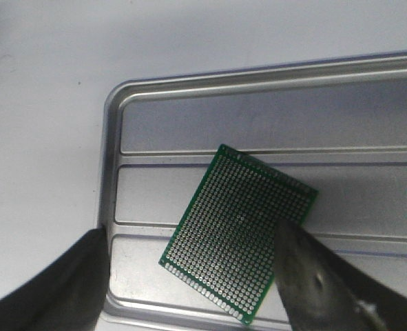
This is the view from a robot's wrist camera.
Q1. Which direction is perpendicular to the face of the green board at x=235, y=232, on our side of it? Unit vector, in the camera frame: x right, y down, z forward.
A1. x=-0.27, y=-0.16, z=-0.95

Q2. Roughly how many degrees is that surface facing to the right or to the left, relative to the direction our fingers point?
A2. left by 21 degrees

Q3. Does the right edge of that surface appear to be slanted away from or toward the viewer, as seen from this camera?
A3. toward

